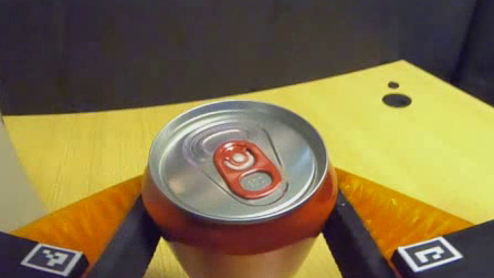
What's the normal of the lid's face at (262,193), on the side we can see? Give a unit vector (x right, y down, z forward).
(0.00, -0.47, -0.88)
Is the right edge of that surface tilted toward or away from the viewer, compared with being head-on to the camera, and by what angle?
2 degrees away
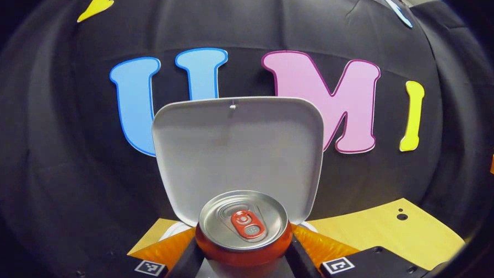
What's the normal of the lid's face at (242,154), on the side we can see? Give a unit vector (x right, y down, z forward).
(-0.01, 0.26, -0.96)
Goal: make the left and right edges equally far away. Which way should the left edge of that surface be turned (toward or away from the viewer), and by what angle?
turn it 2 degrees toward the viewer
